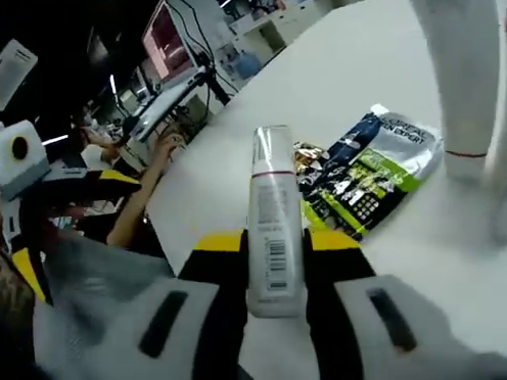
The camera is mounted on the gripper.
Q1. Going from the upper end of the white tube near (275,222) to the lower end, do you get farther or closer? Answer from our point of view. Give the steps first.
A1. Ends: lower (277,317); upper (273,126)
Axis, upper to lower (right, down, forward): (-0.04, 0.88, -0.48)
Result: Closer.

